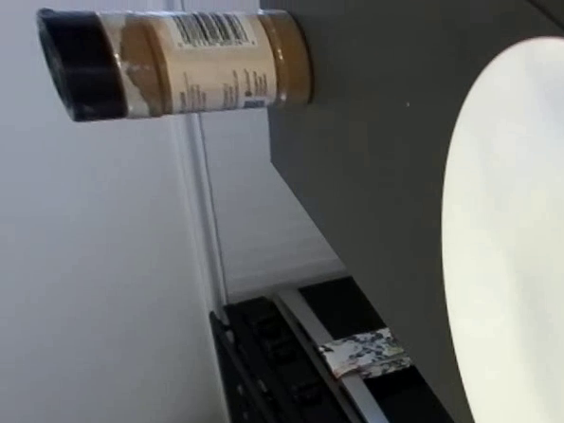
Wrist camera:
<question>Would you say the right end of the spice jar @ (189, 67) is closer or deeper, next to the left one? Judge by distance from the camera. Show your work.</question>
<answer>Ends: right (310, 60); left (50, 75)
Axis, left to right (right, down, forward): (0.95, -0.22, 0.22)
Result: Deeper</answer>
